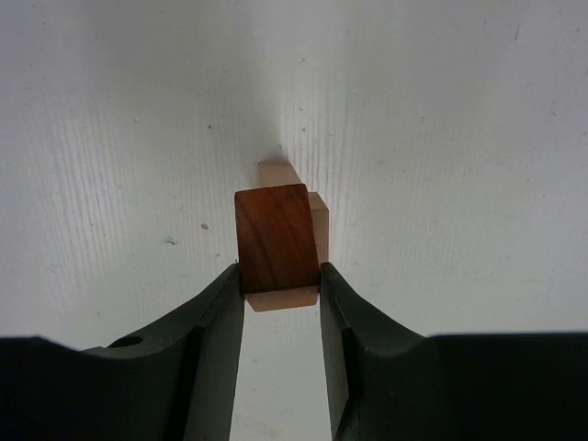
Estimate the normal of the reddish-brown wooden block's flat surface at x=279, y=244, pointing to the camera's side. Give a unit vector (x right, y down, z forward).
(0.02, -0.30, -0.96)
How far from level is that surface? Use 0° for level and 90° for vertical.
39 degrees
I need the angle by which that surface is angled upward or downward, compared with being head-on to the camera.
up by 13 degrees
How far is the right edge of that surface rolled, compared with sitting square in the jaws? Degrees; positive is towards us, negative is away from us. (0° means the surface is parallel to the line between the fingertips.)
-2
